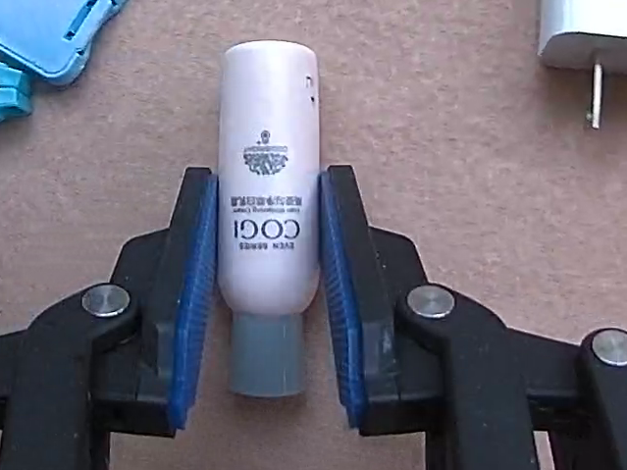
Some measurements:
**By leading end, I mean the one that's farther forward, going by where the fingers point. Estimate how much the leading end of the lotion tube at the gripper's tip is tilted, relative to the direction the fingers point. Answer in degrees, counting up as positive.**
60

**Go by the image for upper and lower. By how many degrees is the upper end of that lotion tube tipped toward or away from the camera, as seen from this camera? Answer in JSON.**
{"direction": "toward", "degrees": 3}

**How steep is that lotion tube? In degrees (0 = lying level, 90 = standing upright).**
5°

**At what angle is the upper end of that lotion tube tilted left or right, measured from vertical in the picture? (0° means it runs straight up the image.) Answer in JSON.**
{"direction": "none", "degrees": 0}

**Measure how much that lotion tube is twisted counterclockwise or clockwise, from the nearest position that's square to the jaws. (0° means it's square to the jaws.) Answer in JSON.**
{"direction": "none", "degrees": 0}

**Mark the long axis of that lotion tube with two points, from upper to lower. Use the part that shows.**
[270, 40] and [269, 396]

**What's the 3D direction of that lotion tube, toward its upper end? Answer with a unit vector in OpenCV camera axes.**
[0.00, -1.00, -0.07]

